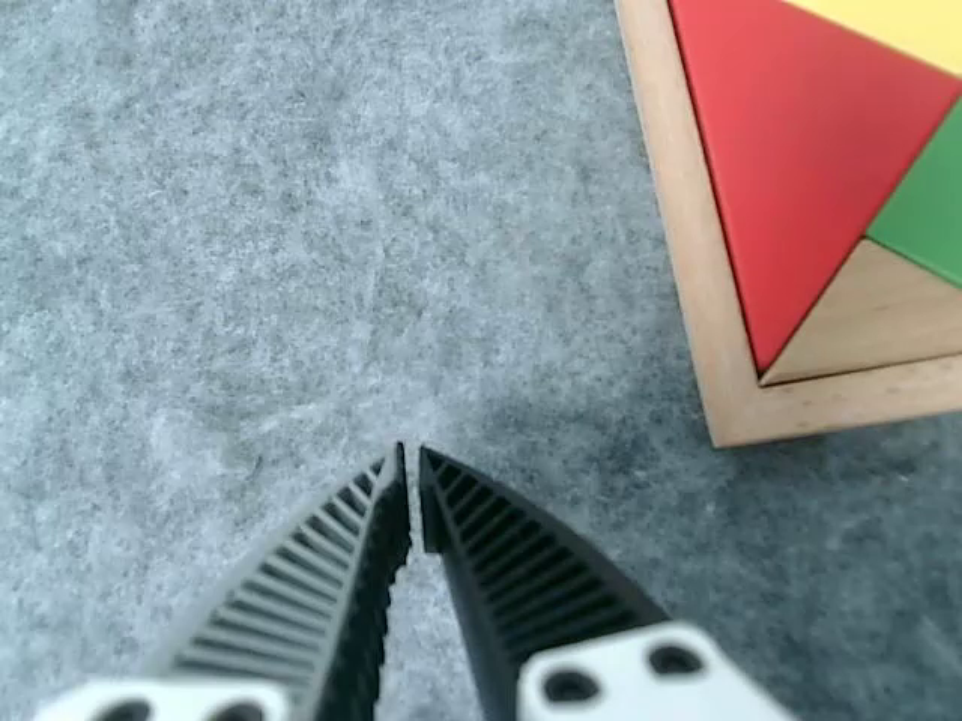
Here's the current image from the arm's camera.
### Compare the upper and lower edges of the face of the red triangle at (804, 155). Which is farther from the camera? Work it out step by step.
Normal (right, down, forward): (-0.30, -0.17, -0.94)
Result: Upper.

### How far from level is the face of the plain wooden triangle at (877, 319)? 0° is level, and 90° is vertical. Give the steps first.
Normal (right, down, forward): (-0.27, -0.12, -0.96)
Up: (-0.25, -0.18, -0.95)
Result: 3°.

